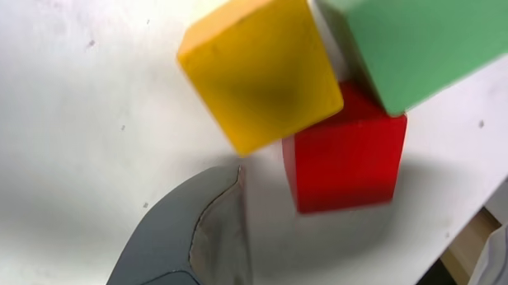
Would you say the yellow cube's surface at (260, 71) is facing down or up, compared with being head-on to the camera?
down

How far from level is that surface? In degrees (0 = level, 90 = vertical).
3°

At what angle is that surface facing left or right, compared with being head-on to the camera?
5° right

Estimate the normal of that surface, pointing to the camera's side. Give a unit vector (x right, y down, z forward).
x=0.06, y=0.46, z=-0.89

